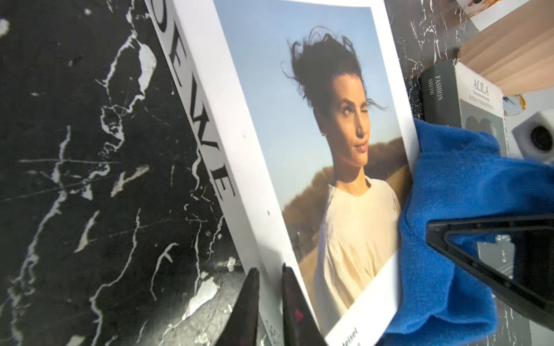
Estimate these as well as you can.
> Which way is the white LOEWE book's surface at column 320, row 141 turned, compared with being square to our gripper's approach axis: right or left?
Right.
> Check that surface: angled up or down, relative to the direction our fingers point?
Up.
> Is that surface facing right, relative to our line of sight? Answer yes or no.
Yes.
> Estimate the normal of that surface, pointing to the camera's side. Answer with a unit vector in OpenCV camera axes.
(0.53, -0.05, -0.85)
